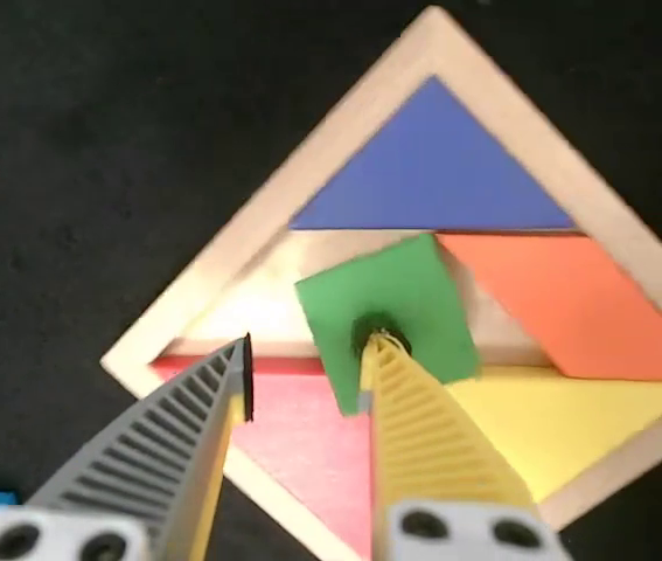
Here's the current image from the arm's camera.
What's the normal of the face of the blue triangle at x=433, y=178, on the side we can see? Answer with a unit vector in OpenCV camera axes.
x=0.02, y=0.31, z=-0.95

